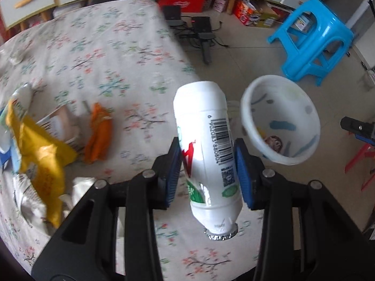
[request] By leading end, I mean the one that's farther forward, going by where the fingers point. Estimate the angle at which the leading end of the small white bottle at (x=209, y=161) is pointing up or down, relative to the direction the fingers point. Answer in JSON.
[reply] {"direction": "up", "degrees": 61}
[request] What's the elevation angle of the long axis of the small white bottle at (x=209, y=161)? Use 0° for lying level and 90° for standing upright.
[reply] 13 degrees
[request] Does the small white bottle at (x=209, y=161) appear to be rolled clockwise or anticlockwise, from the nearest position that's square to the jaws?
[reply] Anticlockwise
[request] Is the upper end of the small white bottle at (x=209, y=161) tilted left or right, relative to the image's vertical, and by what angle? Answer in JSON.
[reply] {"direction": "left", "degrees": 10}
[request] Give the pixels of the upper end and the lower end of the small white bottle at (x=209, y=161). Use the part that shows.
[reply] (x=196, y=81) and (x=223, y=239)
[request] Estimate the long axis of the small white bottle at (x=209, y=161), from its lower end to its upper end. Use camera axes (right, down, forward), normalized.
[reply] (-0.14, -0.99, 0.03)
